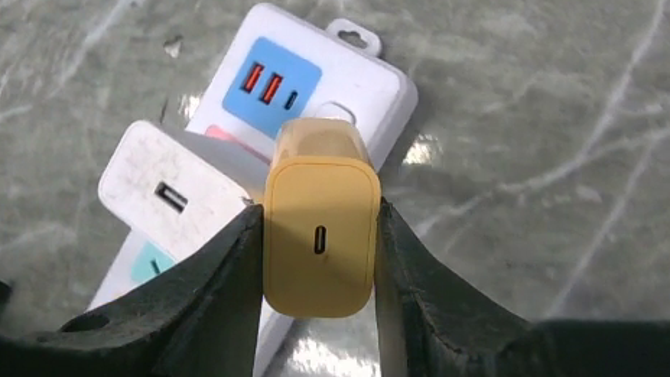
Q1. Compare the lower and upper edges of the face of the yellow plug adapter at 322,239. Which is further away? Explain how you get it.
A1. Normal (right, down, forward): (0.02, 0.24, -0.97)
Result: Lower.

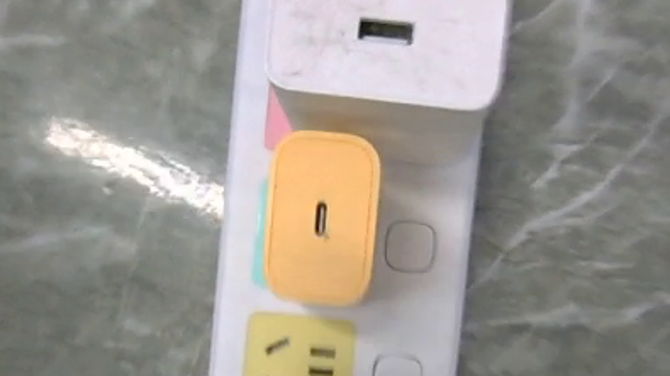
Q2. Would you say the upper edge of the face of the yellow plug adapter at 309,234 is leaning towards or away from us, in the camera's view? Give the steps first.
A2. Normal (right, down, forward): (-0.09, -0.23, -0.97)
Result: Away.

